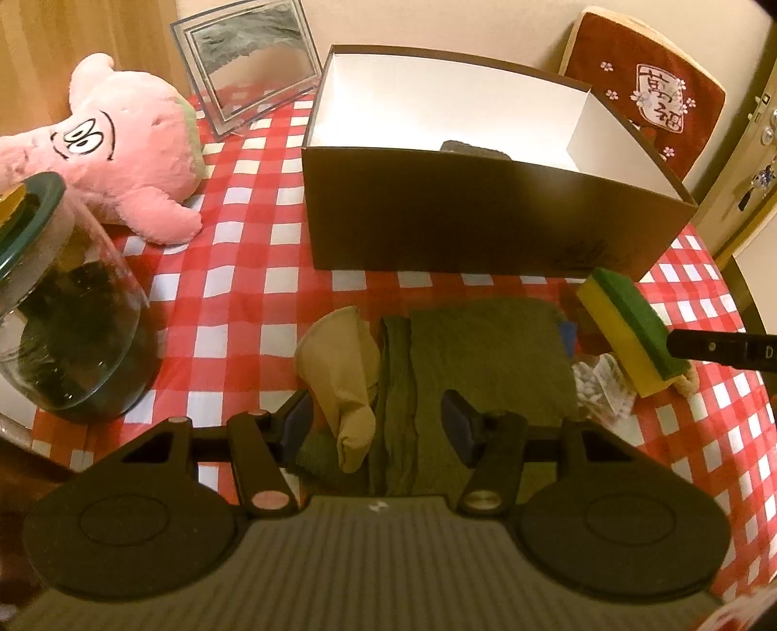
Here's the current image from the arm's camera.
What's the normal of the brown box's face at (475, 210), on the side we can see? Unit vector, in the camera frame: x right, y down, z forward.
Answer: x=0.03, y=0.86, z=-0.51
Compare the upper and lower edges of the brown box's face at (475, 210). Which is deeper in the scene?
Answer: Lower
